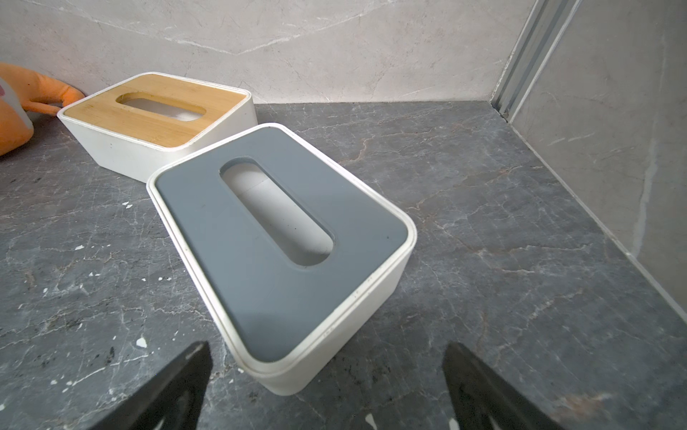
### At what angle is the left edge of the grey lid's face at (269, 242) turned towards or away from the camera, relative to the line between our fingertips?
Away by 1°.

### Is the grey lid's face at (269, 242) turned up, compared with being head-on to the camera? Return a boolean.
True

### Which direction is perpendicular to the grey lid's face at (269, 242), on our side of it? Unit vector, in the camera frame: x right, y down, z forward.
x=0.03, y=-0.67, z=-0.74

